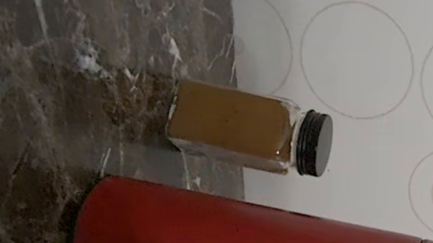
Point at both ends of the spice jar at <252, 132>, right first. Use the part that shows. <329, 152> and <169, 110>
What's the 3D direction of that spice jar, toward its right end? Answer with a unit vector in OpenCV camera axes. (0.90, 0.21, -0.38)
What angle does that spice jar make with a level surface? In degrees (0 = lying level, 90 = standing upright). 86°
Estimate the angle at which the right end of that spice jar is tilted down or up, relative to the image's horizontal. Down by 15°
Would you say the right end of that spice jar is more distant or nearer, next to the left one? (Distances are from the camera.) Nearer
